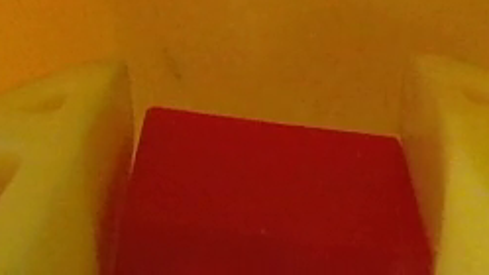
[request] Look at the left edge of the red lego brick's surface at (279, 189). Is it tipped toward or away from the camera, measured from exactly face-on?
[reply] toward
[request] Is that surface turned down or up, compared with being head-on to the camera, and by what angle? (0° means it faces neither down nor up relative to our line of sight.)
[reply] 45 degrees up
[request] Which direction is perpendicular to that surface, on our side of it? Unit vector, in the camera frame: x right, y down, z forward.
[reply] [0.08, -0.74, -0.67]
